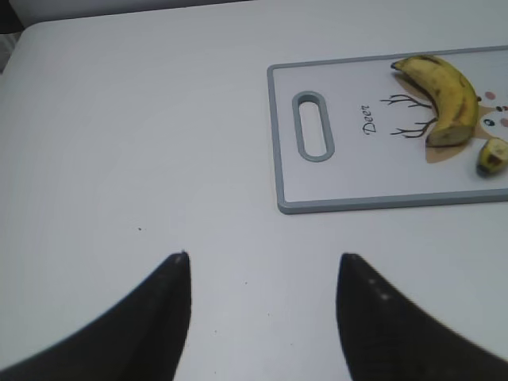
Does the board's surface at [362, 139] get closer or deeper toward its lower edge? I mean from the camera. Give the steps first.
Normal (right, down, forward): x=-0.09, y=-0.56, z=-0.82
Result: closer
